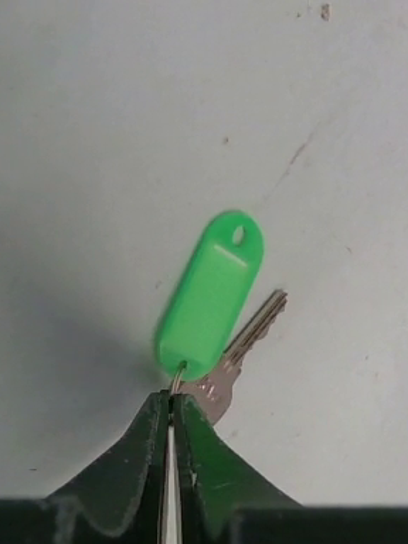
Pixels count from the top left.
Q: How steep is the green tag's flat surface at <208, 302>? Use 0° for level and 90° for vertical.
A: 8 degrees
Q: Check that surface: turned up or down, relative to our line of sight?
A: down
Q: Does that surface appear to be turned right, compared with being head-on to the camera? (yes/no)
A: yes
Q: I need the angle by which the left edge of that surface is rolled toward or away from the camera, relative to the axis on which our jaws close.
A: toward by 31 degrees
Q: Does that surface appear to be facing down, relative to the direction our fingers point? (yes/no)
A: no
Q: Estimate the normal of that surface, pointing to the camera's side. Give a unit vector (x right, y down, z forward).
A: [0.56, 0.16, -0.82]
